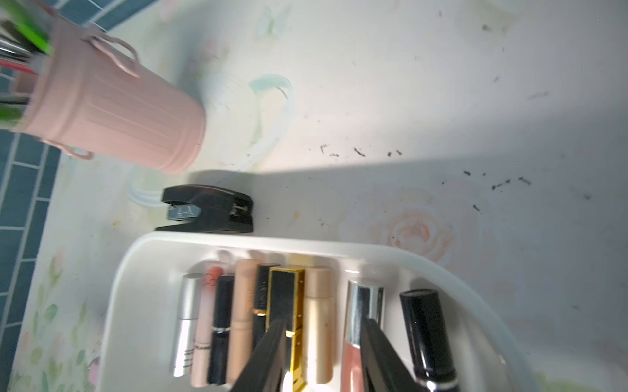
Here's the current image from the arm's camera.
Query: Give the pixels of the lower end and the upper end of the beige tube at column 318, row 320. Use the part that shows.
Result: column 318, row 383 and column 318, row 267
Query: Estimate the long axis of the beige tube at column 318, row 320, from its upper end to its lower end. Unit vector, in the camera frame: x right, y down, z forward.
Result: (0.00, 0.98, -0.18)
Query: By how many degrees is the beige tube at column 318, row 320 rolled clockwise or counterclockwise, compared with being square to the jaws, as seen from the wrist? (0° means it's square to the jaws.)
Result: counterclockwise by 1°
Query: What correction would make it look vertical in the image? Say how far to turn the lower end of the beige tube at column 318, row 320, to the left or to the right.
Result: 0°
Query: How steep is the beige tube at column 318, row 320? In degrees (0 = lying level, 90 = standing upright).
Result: 1°
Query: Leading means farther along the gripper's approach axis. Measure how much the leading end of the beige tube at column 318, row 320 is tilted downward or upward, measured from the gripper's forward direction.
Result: upward by 55°
